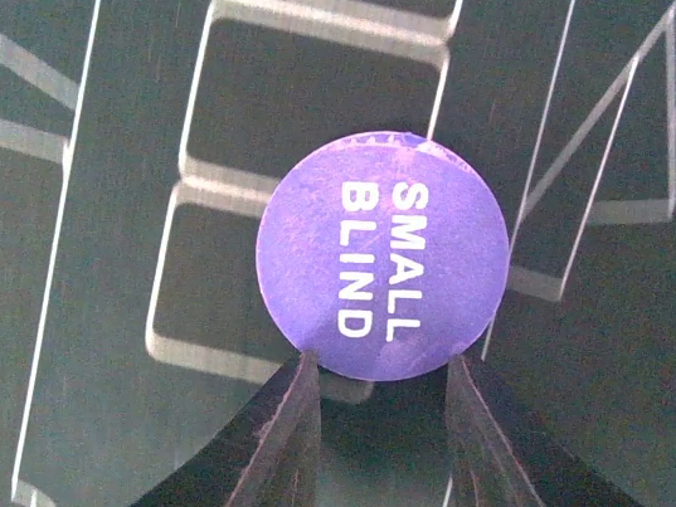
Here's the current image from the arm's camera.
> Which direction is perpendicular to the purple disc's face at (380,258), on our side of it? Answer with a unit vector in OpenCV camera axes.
[-0.08, 0.20, -0.98]
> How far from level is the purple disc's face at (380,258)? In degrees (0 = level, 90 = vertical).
2 degrees
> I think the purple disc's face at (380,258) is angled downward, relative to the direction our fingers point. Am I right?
no
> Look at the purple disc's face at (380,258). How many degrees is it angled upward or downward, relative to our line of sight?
12 degrees downward
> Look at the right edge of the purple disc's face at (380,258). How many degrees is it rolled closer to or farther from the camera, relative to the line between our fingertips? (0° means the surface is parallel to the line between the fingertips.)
0 degrees
